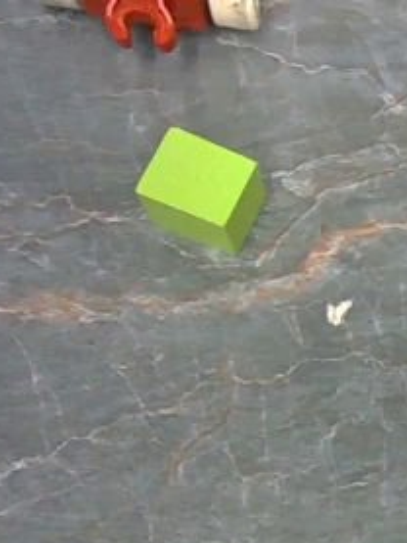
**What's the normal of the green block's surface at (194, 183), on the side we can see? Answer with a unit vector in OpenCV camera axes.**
(-0.20, -0.33, -0.92)

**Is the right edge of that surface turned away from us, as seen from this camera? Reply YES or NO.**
NO

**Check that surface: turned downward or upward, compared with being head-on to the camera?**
Upward.

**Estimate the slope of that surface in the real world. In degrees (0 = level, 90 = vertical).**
3°.

